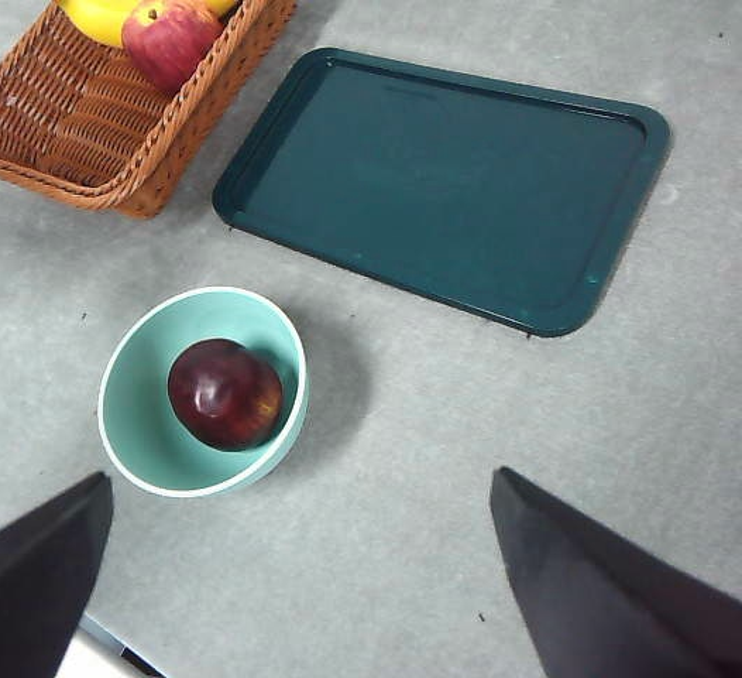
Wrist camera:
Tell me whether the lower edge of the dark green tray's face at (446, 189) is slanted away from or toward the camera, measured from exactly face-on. Toward
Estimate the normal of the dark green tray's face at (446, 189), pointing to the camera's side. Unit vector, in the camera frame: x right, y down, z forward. [-0.20, -0.41, -0.89]
